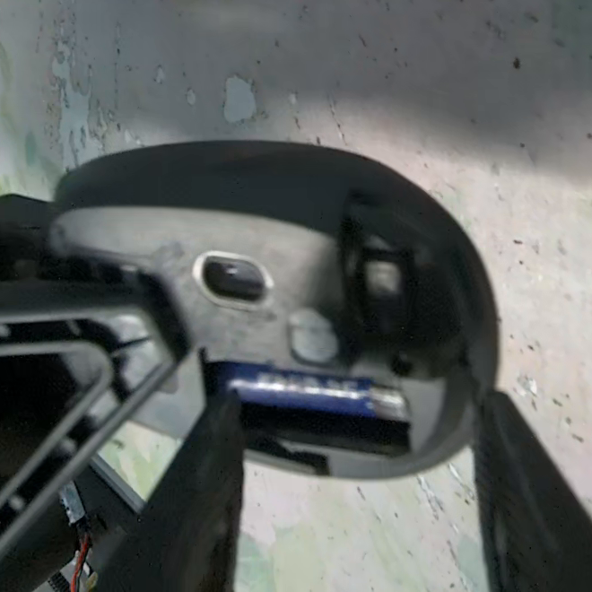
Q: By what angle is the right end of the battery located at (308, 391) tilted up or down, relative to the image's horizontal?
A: Down by 8°.
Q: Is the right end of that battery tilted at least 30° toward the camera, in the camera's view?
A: Nope.
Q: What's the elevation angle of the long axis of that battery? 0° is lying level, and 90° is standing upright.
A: 28°.
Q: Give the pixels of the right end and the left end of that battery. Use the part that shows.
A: (409, 405) and (208, 378)
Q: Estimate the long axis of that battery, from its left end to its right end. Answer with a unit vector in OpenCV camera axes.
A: (0.95, 0.09, -0.29)
